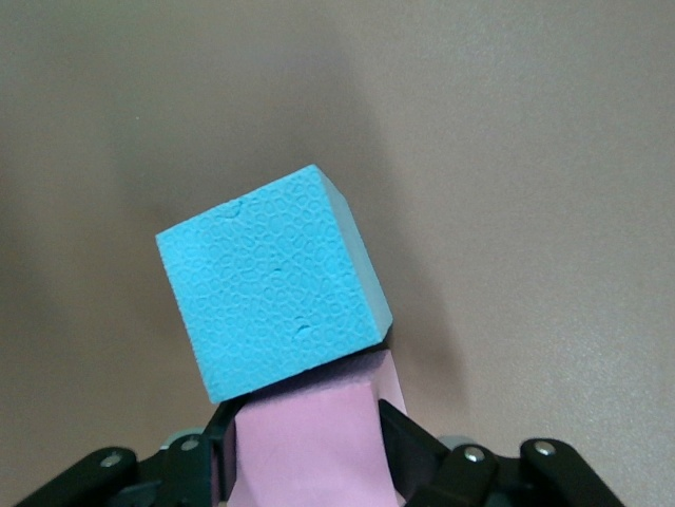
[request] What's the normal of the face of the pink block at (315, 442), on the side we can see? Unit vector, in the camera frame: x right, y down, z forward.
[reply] (-0.08, -0.01, -1.00)
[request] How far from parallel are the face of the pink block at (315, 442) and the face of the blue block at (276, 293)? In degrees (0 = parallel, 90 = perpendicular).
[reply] 8 deg
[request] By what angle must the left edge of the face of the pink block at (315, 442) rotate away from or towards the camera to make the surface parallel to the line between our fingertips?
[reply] Turn it 5 deg towards the camera
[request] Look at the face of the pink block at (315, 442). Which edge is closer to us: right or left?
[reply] Right
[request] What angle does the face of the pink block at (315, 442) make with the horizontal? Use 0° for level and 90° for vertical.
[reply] 9 deg
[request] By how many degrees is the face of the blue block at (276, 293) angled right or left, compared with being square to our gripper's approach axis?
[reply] 11 deg left
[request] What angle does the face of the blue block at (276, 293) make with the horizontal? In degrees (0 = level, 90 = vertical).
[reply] 3 deg
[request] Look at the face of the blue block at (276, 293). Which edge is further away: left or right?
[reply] Left
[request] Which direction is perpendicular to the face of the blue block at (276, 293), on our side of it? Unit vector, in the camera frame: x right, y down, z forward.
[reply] (-0.19, -0.08, -0.98)
